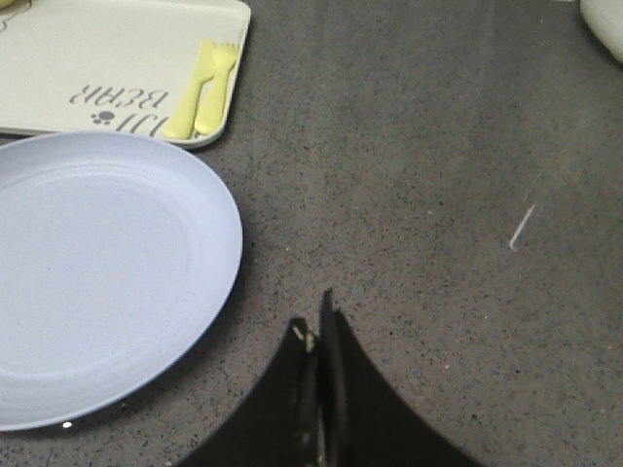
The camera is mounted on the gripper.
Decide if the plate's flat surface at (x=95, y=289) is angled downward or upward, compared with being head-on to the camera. upward
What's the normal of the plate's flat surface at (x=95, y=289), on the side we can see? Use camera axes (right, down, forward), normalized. [0.08, -0.63, -0.78]
